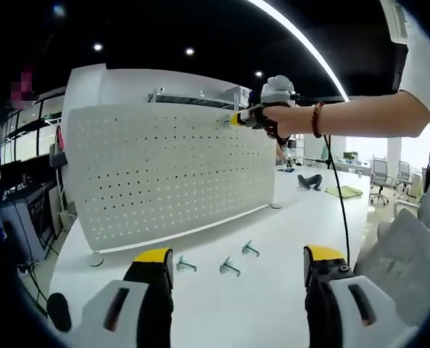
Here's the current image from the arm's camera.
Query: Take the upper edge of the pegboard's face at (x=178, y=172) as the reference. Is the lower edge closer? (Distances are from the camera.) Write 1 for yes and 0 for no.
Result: 0
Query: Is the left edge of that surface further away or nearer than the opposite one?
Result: nearer
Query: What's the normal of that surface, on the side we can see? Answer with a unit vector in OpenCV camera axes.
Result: x=0.53, y=0.15, z=-0.84
